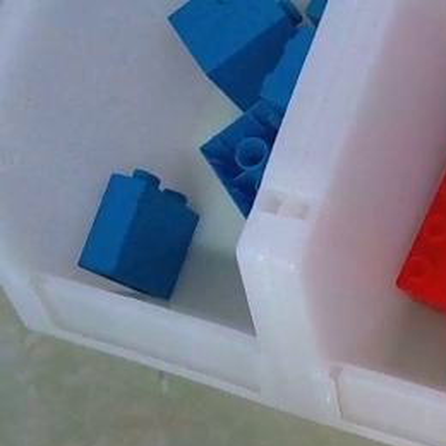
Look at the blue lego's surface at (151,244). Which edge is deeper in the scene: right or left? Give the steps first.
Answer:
Normal (right, down, forward): x=0.75, y=0.16, z=-0.64
Result: the right edge
